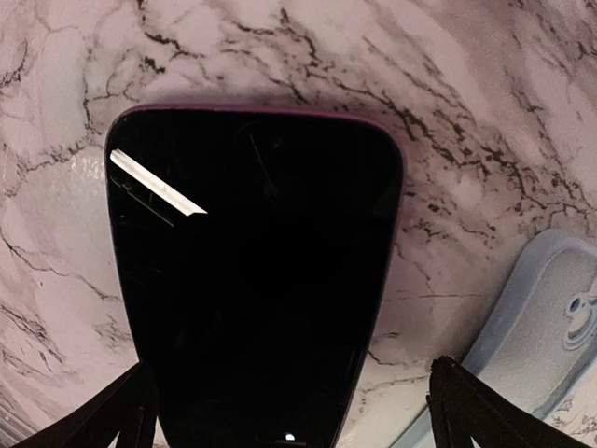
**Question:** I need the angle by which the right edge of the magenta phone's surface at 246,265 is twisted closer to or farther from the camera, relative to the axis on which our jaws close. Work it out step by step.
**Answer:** Normal (right, down, forward): (0.00, 0.37, -0.93)
Line between the fingertips: (1.00, -0.01, 0.02)
Result: 2 degrees closer

